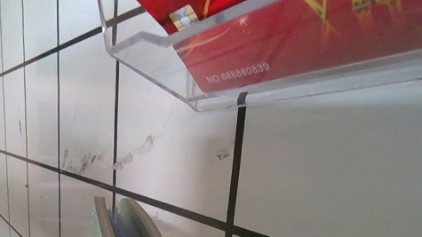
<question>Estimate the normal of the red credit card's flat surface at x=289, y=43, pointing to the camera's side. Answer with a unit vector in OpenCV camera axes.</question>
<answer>x=-0.37, y=0.81, z=-0.45</answer>
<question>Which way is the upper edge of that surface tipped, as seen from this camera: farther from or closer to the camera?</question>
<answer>closer to the camera</answer>
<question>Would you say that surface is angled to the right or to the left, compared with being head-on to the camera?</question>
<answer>to the left</answer>
